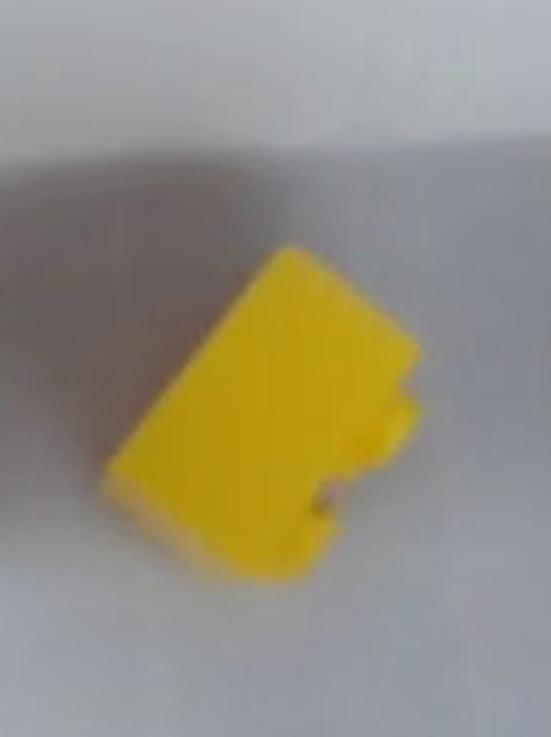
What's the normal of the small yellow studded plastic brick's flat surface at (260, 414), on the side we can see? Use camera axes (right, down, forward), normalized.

[0.16, -0.14, -0.98]

